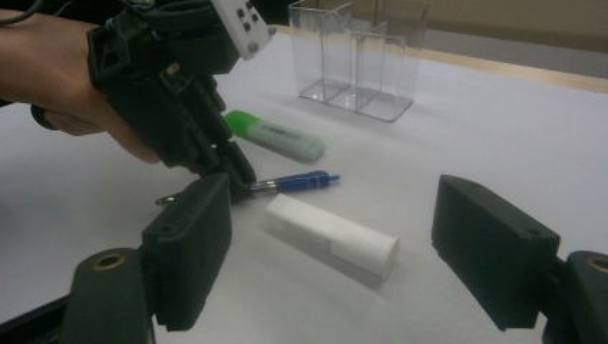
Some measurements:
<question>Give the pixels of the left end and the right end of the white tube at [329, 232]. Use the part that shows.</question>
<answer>[267, 206] and [394, 261]</answer>
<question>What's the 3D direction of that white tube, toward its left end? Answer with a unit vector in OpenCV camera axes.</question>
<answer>(-0.82, -0.28, 0.50)</answer>
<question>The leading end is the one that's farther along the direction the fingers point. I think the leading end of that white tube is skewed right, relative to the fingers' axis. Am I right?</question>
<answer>No</answer>
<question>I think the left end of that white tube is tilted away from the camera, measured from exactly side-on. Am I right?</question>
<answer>Yes</answer>
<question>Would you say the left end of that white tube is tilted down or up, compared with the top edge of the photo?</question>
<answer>Up</answer>
